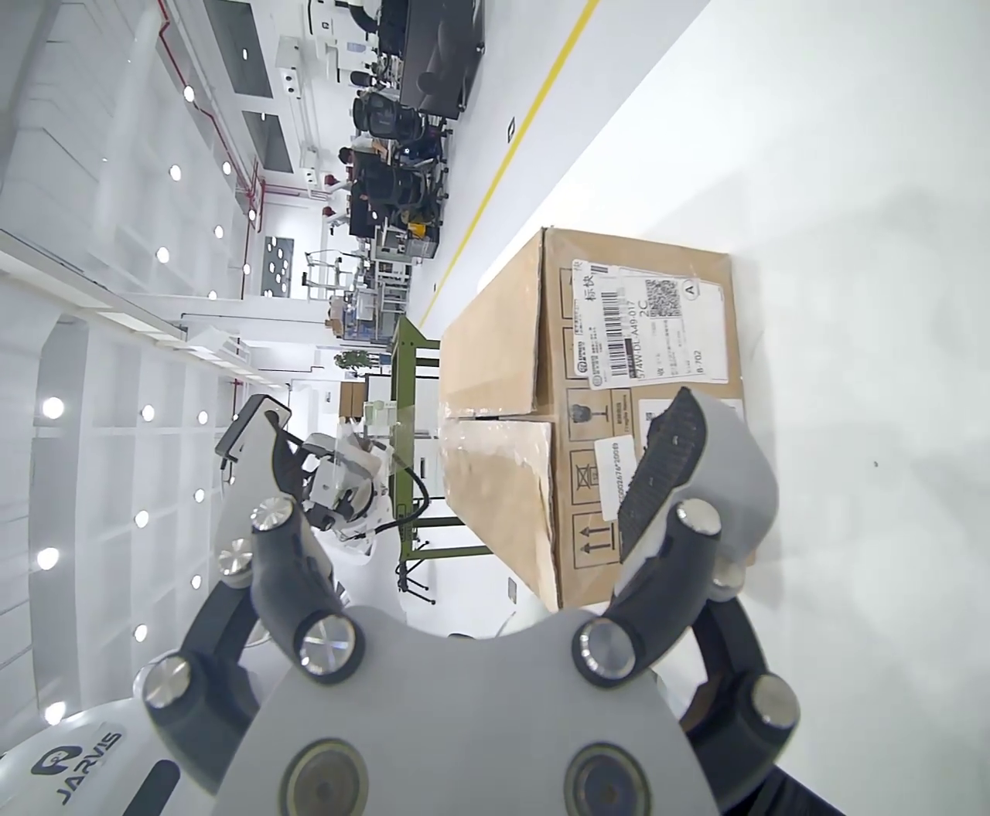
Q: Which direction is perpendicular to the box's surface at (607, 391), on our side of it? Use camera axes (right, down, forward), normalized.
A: [0.32, -0.04, -0.95]
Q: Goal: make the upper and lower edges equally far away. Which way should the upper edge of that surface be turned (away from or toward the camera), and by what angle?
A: Turn it 6 degrees toward the camera.
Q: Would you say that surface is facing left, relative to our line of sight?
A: No.
